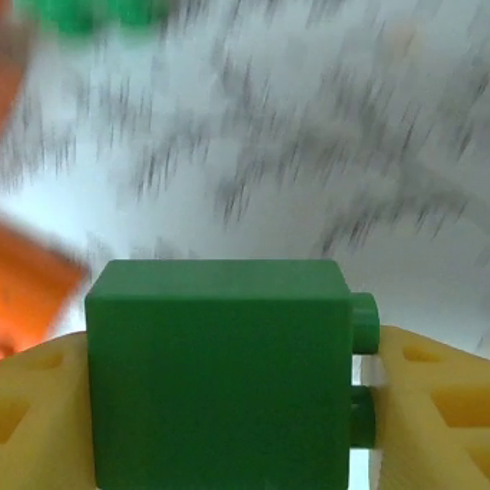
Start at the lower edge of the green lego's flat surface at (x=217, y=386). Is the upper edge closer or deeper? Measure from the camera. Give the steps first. Normal (right, down, forward): (0.05, 0.24, -0.97)
Result: closer
